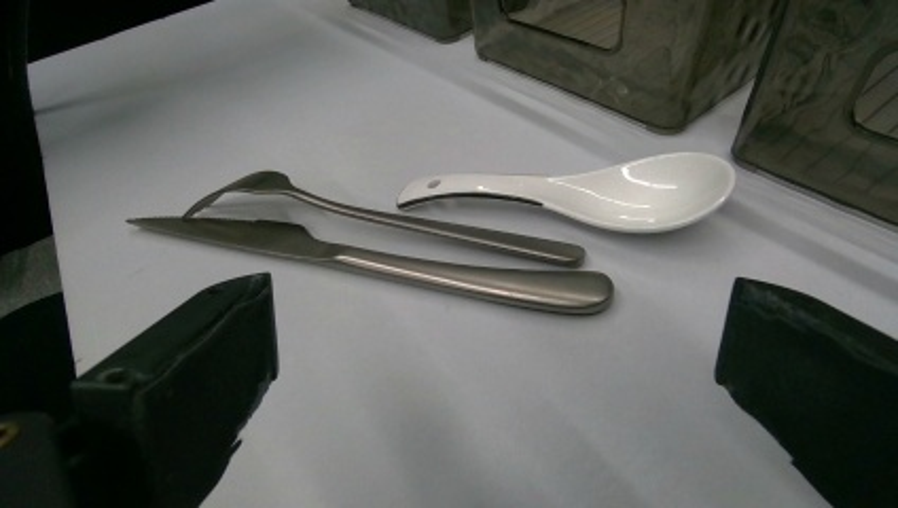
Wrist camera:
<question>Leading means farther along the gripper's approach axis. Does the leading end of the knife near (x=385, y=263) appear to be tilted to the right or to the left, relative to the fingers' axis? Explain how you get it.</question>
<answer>Ends: left (x=129, y=213); right (x=610, y=307)
Axis, right to left (right, down, forward): (-0.92, -0.16, 0.36)
Fingers: (-0.01, -0.31, 0.95)
Result: to the left</answer>
